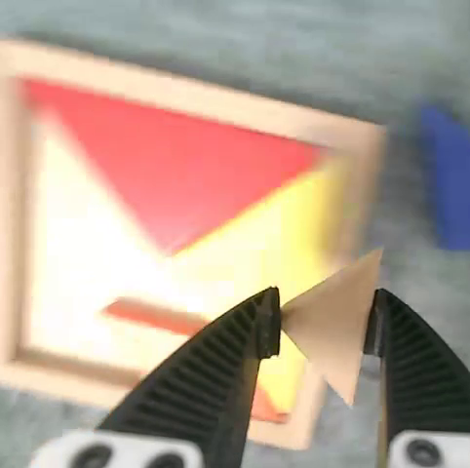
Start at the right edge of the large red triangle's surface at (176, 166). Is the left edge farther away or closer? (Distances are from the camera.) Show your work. Normal (right, down, forward): x=-0.23, y=0.23, z=-0.95
Result: Farther away
